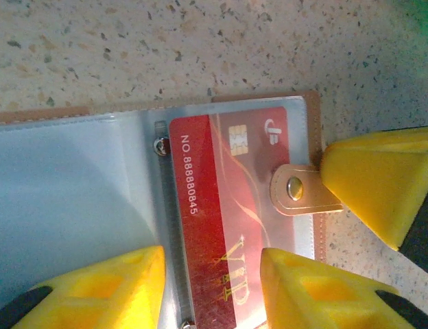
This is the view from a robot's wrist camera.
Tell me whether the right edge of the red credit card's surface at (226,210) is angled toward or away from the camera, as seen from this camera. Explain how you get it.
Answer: Normal (right, down, forward): x=0.53, y=0.11, z=-0.84
Result: Away.
